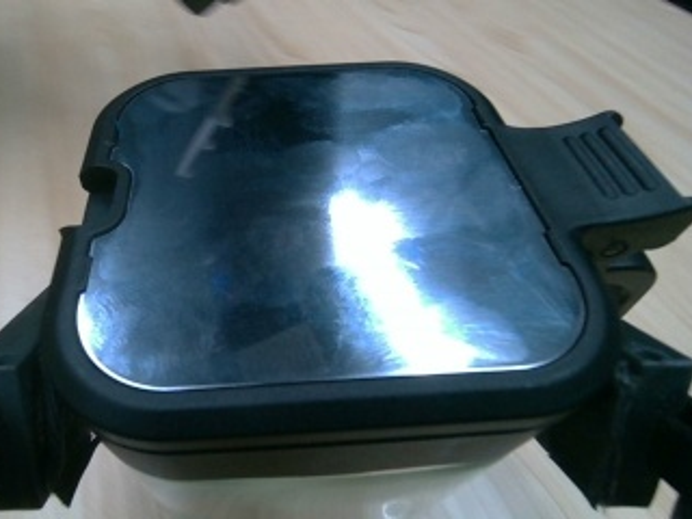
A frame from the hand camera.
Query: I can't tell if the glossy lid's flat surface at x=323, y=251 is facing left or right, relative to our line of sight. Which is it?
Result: right
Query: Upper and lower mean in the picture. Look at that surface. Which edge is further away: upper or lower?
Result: the upper edge
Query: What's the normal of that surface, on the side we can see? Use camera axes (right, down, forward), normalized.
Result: (0.16, -0.54, -0.83)
